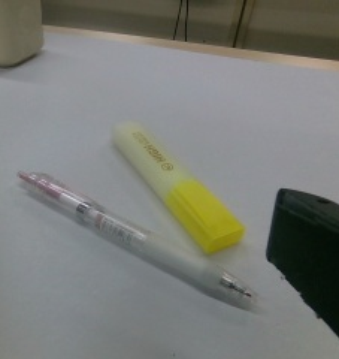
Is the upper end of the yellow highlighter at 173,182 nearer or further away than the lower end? further away
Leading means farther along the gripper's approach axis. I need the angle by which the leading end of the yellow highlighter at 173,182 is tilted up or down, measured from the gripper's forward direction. up by 21°
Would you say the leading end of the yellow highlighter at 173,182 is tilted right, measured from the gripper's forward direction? no
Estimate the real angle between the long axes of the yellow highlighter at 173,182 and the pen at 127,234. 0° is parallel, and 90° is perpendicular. 31°
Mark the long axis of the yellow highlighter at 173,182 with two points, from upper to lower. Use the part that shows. 118,123 and 231,246
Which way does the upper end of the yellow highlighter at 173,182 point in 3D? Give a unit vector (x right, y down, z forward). x=-0.52, y=-0.59, z=0.62
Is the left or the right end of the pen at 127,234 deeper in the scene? the left end
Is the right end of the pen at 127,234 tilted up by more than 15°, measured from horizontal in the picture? no
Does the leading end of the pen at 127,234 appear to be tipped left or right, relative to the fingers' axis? left
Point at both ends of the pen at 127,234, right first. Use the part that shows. 252,305 and 19,172
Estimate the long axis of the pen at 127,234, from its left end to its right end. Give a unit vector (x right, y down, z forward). x=0.88, y=0.40, z=-0.27
